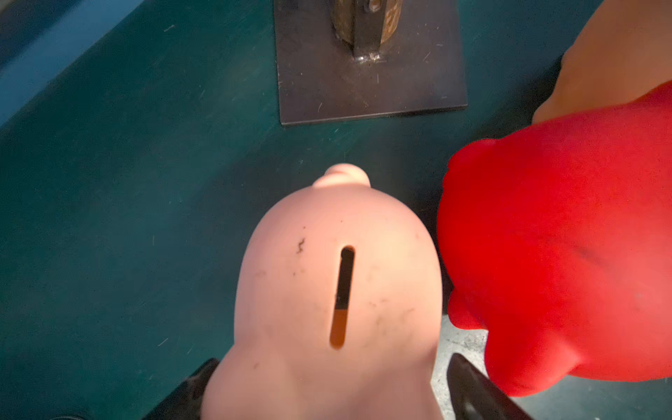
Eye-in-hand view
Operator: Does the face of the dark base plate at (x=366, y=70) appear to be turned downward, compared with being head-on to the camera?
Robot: No.
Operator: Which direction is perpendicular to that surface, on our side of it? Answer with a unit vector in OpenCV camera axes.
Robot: (-0.04, -0.09, -0.99)
